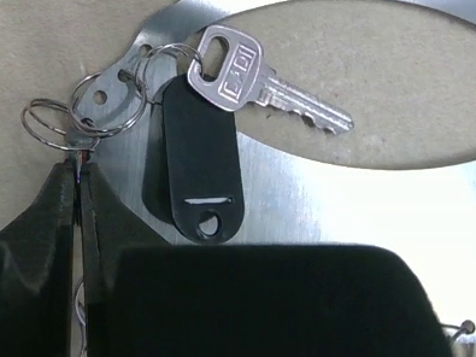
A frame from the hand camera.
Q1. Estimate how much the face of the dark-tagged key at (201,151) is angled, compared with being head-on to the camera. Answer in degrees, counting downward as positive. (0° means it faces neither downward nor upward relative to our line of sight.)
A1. -4

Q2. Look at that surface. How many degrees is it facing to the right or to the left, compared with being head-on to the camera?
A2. 15° right.

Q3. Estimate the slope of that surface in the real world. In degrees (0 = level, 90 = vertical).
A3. 10°.

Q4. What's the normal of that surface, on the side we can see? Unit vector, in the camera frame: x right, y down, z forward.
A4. x=0.32, y=-0.02, z=-0.95

